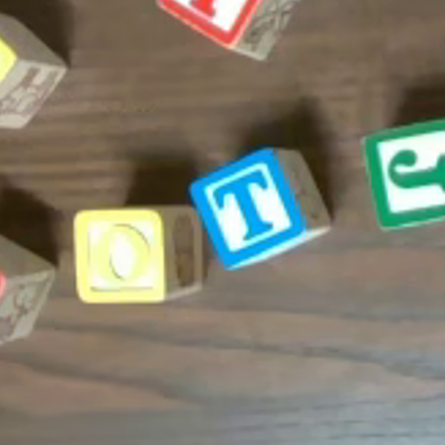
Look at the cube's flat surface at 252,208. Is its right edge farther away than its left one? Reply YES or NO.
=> NO
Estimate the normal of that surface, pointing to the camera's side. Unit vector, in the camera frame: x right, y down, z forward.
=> [-0.39, 0.04, -0.92]
